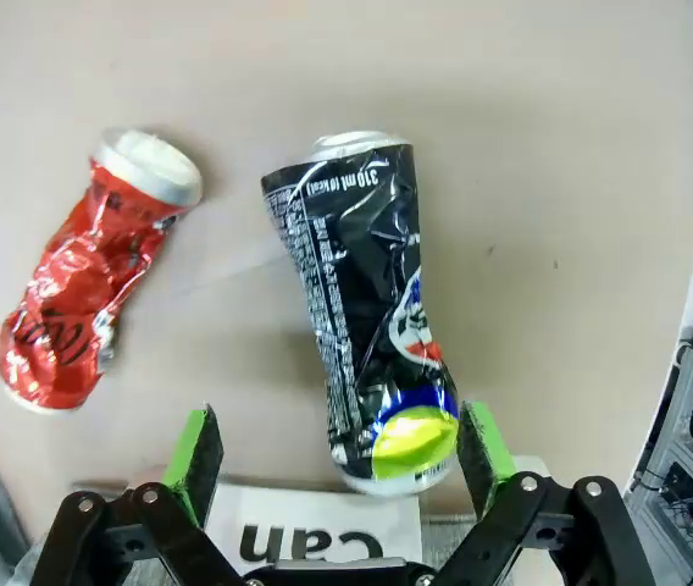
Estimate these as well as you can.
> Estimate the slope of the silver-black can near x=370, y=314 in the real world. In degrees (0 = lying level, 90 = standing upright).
2°
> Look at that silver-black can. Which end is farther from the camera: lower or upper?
the lower end
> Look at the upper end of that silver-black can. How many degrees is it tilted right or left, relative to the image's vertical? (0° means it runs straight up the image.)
12° left
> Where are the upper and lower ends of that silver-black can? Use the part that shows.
x=330, y=135 and x=406, y=494
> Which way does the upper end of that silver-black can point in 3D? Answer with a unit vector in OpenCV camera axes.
x=-0.21, y=-0.93, z=-0.29
